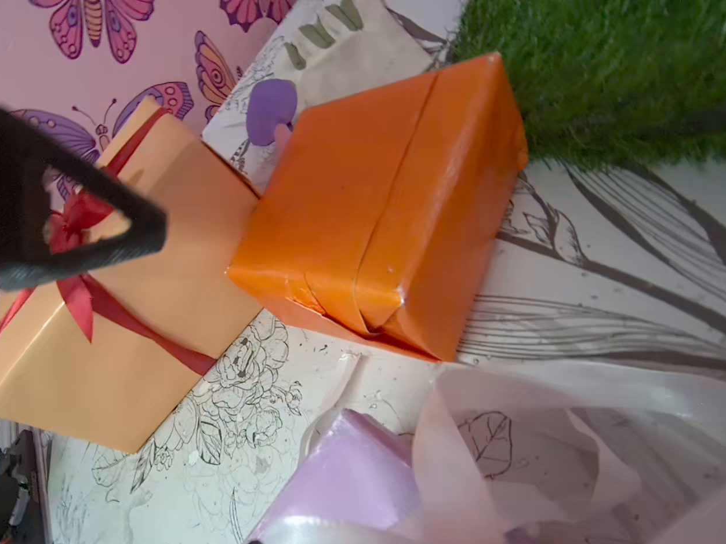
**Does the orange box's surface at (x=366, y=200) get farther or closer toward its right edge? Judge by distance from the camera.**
Closer

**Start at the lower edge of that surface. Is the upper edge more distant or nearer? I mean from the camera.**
More distant

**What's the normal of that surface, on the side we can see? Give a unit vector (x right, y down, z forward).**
(-0.42, -0.53, -0.74)

